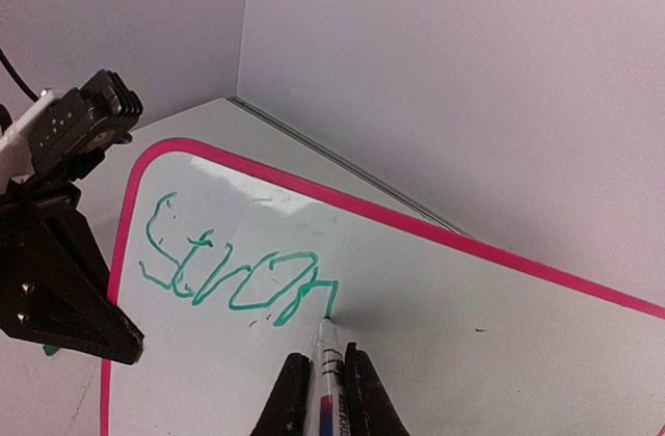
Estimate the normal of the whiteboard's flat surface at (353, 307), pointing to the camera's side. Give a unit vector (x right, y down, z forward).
x=-0.05, y=0.11, z=-0.99
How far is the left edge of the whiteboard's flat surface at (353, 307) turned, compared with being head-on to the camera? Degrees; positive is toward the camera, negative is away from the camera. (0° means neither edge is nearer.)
0
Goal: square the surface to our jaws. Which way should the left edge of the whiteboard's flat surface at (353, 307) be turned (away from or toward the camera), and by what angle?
turn it toward the camera by 4 deg
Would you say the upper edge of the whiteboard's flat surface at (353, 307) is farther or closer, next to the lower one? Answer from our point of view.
closer
